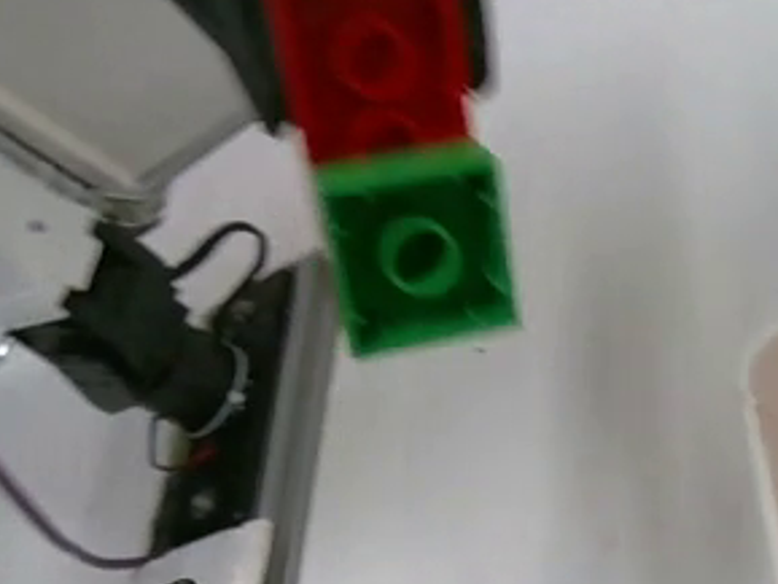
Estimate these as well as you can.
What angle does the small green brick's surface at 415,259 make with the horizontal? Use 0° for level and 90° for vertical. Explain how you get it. Normal (right, down, forward): [0.07, 0.27, -0.96]
Up: [-0.68, -0.52, -0.51]
Result: 72°
